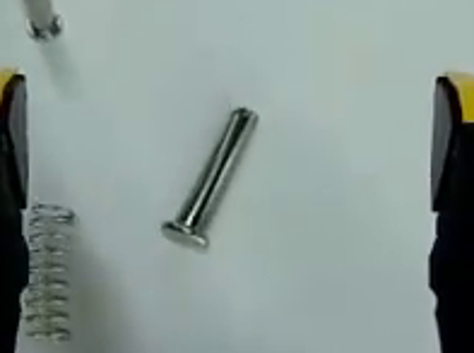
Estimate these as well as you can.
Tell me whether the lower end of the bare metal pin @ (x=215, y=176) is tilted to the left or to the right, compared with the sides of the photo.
To the left

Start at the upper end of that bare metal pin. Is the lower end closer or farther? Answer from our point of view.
Closer

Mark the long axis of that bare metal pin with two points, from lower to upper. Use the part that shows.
(x=181, y=242) and (x=247, y=108)

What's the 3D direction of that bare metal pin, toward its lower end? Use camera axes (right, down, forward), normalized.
x=-0.37, y=0.87, z=-0.32

